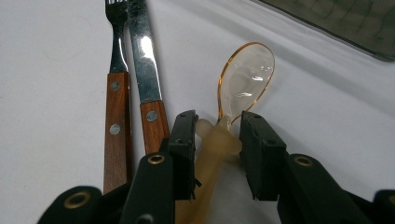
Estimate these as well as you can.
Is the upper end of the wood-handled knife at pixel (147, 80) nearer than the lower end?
no
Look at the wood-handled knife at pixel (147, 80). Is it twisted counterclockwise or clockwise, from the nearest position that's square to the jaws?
counterclockwise
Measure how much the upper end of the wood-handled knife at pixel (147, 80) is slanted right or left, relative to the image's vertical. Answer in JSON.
{"direction": "left", "degrees": 9}
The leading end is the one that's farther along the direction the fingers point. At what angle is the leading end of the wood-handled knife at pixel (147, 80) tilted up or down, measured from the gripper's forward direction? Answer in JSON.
{"direction": "up", "degrees": 48}
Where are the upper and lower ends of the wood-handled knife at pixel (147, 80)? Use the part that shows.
(135, 0) and (158, 151)
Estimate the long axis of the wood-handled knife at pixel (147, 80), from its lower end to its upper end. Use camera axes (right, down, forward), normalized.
x=-0.22, y=-0.89, z=0.39
